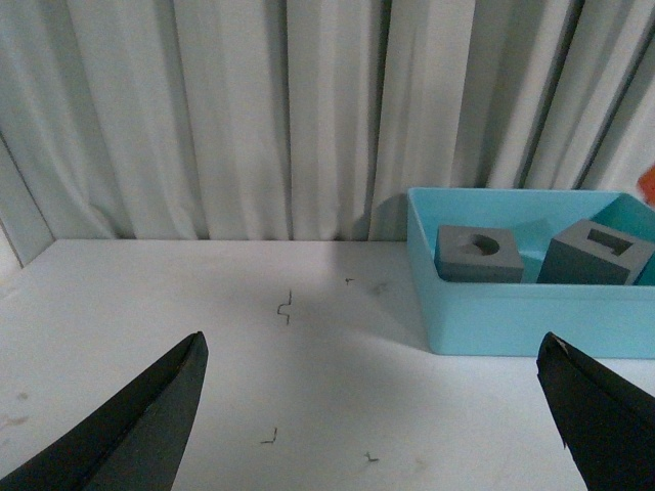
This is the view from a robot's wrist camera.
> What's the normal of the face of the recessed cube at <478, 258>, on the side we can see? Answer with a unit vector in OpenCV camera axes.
[-0.03, -0.84, -0.54]
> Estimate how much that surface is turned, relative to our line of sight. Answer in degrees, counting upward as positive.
56
